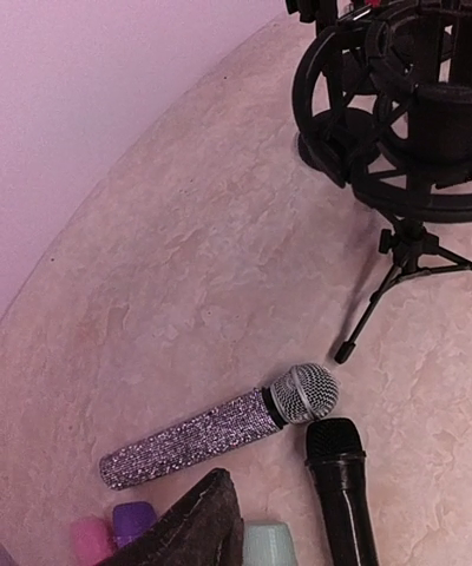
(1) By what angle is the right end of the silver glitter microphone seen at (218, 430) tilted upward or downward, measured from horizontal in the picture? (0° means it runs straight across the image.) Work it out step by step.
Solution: Ends: right (334, 380); left (101, 477)
Result: up by 23 degrees
